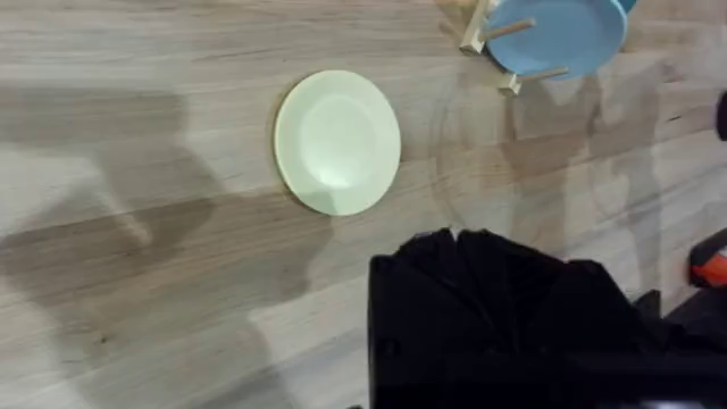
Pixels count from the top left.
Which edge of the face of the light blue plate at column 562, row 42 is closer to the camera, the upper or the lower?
Upper
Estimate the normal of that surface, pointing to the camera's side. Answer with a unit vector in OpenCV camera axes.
x=-0.32, y=0.89, z=-0.34
